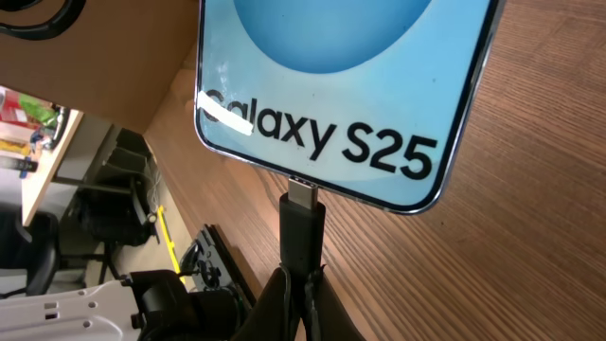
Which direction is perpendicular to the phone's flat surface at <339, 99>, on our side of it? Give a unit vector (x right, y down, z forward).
(-0.49, 0.16, -0.86)

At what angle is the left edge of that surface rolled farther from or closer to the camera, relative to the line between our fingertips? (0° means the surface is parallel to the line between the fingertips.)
farther by 29 deg

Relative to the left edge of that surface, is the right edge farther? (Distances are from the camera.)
nope

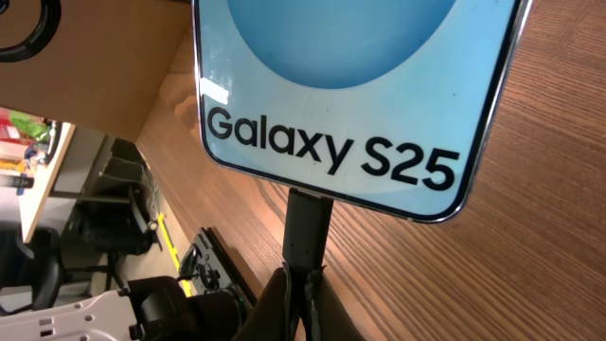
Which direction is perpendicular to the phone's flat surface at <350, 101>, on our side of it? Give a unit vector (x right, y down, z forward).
(-0.44, 0.29, -0.85)

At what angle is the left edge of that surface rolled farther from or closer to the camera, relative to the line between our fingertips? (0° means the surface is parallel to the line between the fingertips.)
farther by 26 deg

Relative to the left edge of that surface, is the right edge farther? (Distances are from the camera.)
nope

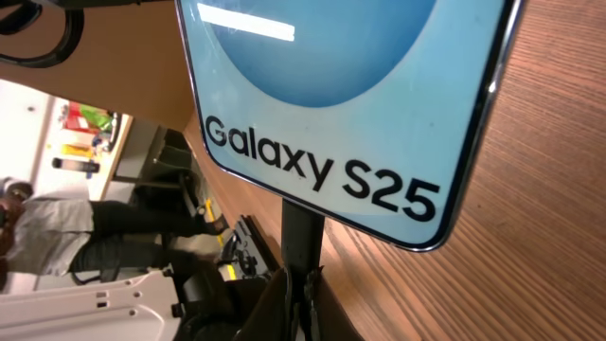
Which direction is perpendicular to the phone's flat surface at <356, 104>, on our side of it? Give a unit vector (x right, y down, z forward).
(-0.58, 0.40, -0.71)

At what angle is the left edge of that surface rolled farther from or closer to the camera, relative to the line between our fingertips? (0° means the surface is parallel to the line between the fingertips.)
farther by 36 deg

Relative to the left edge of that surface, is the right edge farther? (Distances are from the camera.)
nope

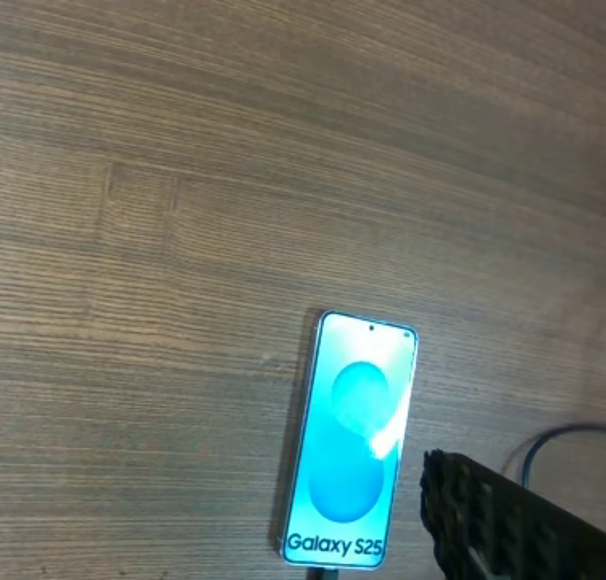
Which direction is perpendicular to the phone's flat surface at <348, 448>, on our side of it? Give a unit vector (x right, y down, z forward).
(0.47, -0.05, -0.88)

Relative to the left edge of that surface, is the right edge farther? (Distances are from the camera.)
yep

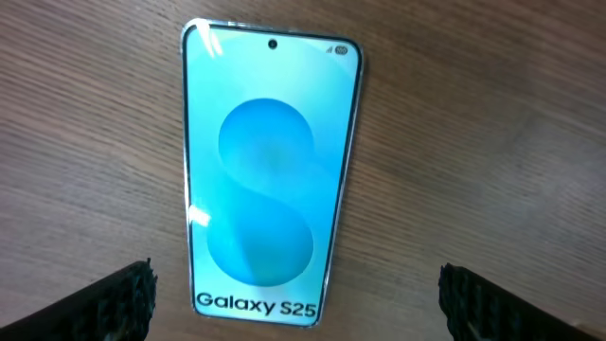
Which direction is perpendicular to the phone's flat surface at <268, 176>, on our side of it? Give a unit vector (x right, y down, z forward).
(-0.01, 0.36, -0.93)

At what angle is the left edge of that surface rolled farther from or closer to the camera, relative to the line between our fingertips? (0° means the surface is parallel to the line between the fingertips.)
farther by 1 deg

